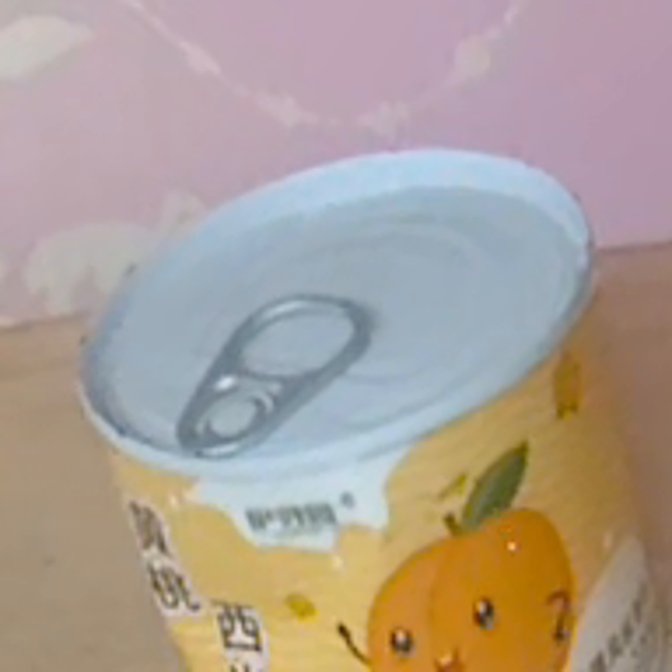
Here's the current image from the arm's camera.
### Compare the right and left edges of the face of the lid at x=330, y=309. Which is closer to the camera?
right

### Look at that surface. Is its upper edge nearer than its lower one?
no

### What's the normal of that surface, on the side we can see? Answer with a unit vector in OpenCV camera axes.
x=-0.26, y=-0.83, z=-0.49

